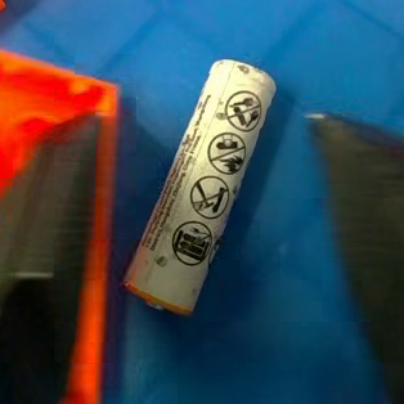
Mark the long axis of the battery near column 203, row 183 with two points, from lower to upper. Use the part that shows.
column 155, row 306 and column 249, row 65
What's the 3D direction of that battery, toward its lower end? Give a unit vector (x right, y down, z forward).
(-0.37, 0.93, -0.03)
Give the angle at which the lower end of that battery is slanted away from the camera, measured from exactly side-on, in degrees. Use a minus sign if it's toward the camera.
-4
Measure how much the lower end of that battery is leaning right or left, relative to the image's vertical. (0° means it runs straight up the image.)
21 degrees left.
